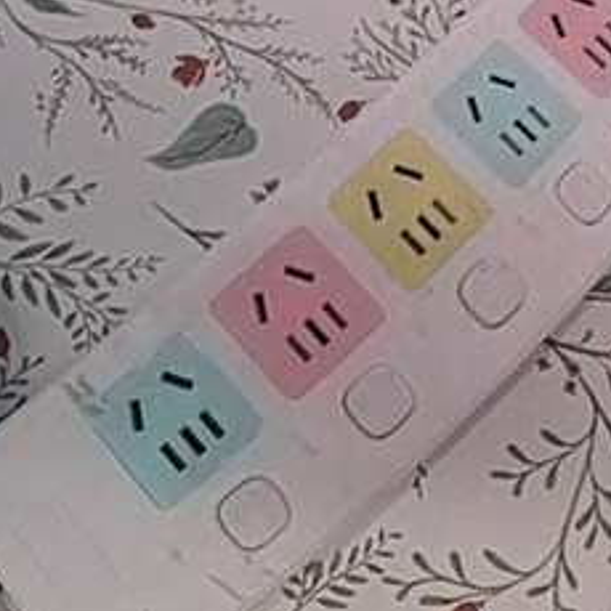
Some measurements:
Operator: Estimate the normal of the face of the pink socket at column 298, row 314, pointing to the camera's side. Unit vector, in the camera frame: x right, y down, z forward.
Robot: [0.06, -0.25, -0.97]
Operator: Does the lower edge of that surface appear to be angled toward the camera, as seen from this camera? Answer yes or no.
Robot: Yes
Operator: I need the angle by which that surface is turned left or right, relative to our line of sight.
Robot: Right by 3°
